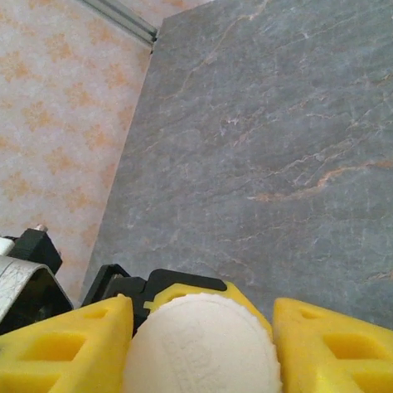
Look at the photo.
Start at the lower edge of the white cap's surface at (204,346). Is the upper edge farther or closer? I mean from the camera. farther
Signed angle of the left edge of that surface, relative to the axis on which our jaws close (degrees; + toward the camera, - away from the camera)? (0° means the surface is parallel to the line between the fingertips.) -2
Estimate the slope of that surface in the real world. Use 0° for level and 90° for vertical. 45°
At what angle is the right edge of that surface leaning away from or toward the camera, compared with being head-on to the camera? toward the camera by 2°
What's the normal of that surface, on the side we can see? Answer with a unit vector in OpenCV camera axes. (-0.06, -0.56, -0.83)
